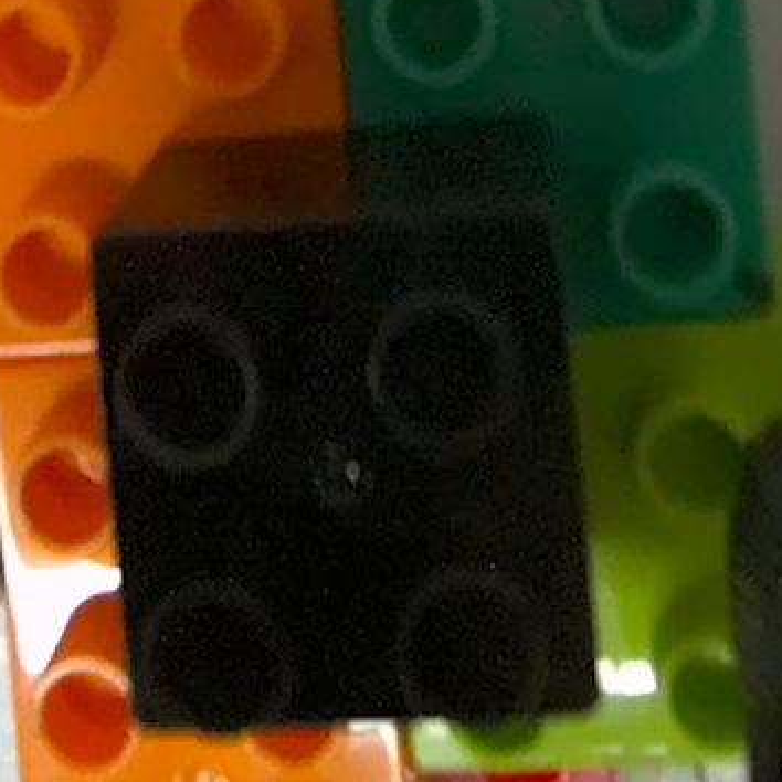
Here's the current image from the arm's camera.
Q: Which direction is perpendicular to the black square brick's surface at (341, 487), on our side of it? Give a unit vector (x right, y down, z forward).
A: [-0.05, 0.38, -0.92]
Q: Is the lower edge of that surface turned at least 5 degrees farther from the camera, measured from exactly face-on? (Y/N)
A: Y
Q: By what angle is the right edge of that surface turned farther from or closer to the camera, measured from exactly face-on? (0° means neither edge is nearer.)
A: closer by 5 degrees
